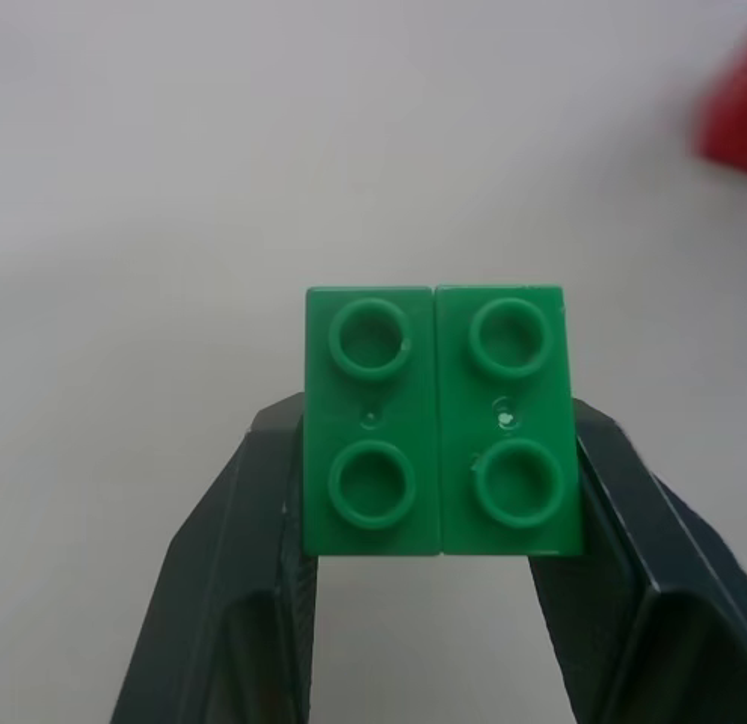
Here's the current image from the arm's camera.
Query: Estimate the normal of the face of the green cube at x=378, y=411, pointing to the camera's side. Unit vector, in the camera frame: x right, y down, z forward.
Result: x=-0.02, y=-0.21, z=-0.98
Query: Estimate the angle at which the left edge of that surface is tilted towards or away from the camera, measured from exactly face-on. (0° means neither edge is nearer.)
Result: 1° away
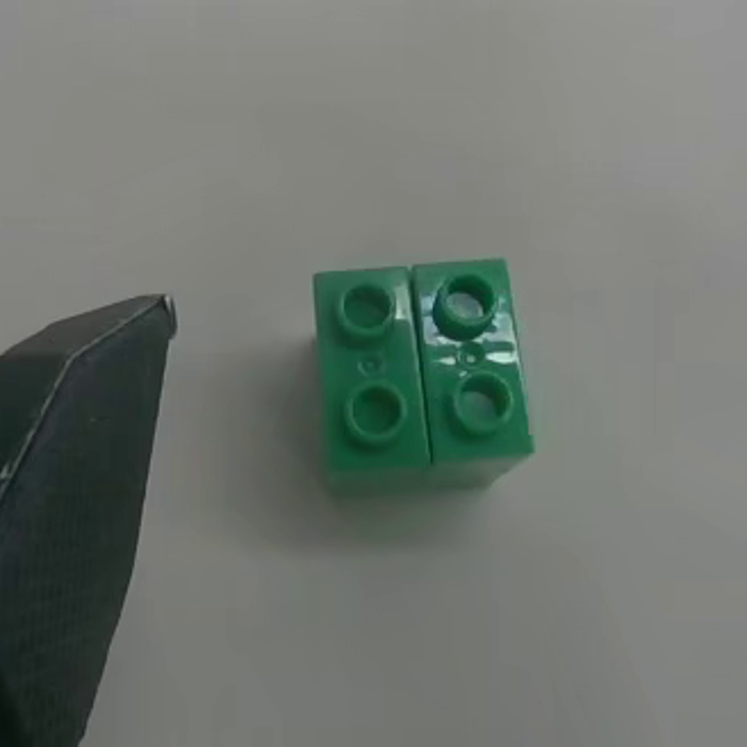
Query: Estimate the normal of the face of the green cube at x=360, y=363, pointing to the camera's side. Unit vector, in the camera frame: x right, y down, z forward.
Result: x=-0.05, y=-0.20, z=-0.98
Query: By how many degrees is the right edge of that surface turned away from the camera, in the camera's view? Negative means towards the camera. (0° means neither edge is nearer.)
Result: -4
